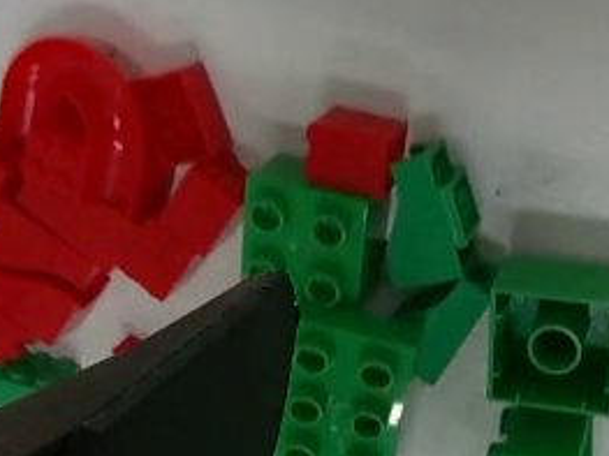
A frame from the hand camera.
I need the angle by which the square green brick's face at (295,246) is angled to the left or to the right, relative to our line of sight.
to the left by 25°
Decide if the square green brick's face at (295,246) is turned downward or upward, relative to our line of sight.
downward
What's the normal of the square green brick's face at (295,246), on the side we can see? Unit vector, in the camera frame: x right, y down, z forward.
x=-0.39, y=0.36, z=-0.85
